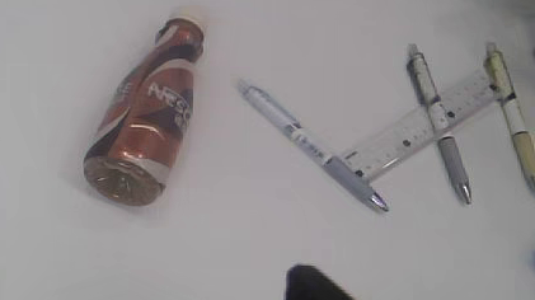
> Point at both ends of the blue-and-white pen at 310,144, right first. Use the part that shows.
385,212 and 239,81
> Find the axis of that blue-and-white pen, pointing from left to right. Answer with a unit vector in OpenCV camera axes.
(0.72, 0.69, -0.08)
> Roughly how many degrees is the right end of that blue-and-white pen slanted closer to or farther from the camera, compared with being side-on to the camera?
closer to the camera by 2°
